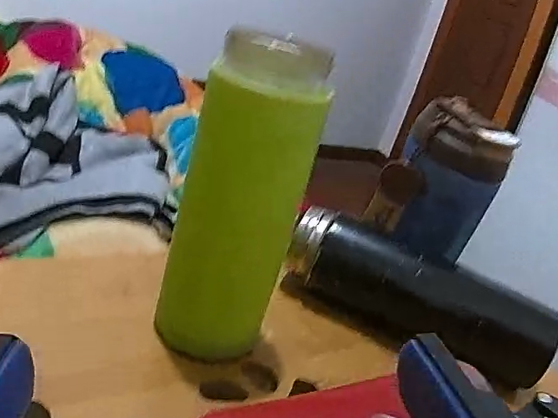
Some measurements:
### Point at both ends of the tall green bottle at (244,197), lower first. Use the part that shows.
(201,358) and (285,36)

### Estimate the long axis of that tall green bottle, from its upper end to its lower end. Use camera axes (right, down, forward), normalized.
[-0.26, 0.87, 0.41]

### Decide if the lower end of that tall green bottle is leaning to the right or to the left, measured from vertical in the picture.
Left

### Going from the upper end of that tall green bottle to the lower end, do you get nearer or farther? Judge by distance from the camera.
Farther

